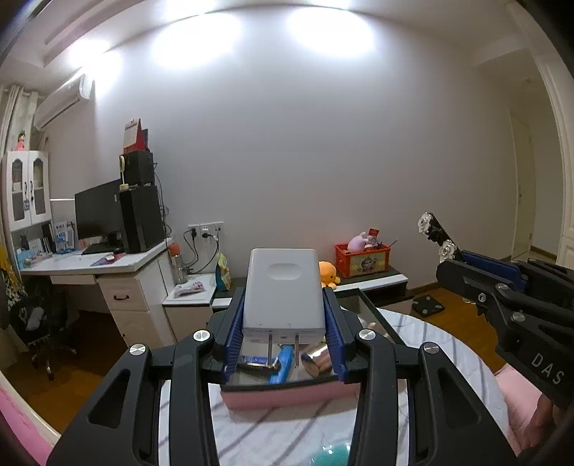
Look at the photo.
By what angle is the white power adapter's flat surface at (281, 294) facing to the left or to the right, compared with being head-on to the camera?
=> left by 1 degree
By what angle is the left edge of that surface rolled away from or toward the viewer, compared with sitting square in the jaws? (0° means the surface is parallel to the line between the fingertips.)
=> away by 1 degree
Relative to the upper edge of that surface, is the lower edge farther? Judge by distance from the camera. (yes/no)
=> no
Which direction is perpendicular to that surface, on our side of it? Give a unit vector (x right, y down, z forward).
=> x=0.01, y=-0.72, z=-0.70
